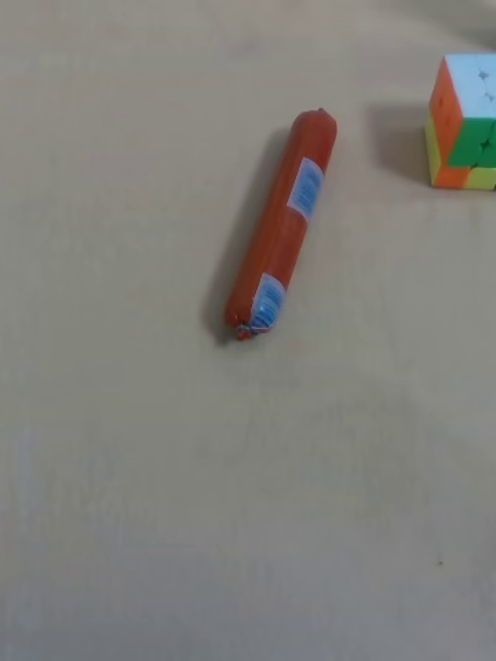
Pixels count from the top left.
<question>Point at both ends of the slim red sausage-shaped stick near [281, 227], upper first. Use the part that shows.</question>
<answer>[320, 109] and [244, 340]</answer>
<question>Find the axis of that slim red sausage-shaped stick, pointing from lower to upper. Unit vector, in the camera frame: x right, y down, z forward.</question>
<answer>x=0.26, y=-0.80, z=0.54</answer>
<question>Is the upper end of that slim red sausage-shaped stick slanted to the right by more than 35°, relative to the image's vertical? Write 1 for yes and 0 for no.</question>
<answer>0</answer>
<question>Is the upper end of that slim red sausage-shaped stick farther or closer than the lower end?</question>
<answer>farther</answer>
